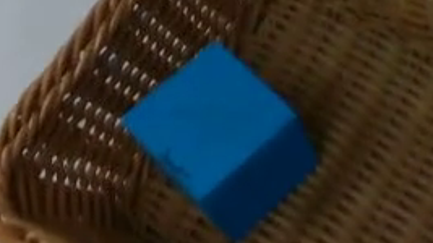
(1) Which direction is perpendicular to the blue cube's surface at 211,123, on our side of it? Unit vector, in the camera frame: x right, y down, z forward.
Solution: x=-0.26, y=-0.43, z=-0.87
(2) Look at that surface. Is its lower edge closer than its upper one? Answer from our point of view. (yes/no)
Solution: Yes.
